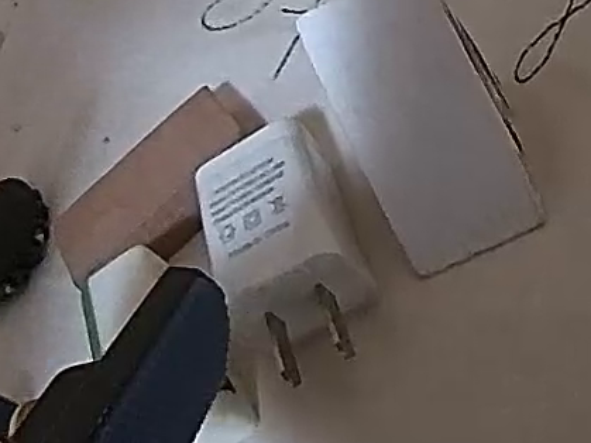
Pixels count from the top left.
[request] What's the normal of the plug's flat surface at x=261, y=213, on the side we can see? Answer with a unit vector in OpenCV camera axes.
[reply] x=-0.51, y=-0.53, z=-0.68
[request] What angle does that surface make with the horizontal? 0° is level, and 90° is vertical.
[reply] 4 degrees
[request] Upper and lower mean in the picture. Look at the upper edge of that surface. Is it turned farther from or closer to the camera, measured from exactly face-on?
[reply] farther
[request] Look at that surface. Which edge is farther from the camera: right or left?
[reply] the left edge
